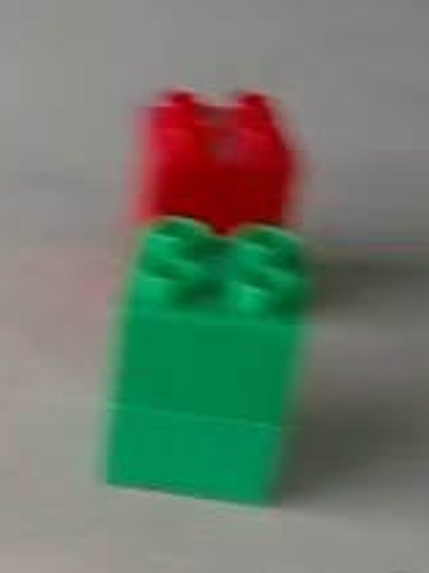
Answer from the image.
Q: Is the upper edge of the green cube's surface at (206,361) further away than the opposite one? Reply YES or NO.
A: NO
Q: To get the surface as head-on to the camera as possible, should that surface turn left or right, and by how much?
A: 0°
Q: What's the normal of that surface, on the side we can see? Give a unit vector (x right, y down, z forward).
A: [0.01, 0.34, -0.94]
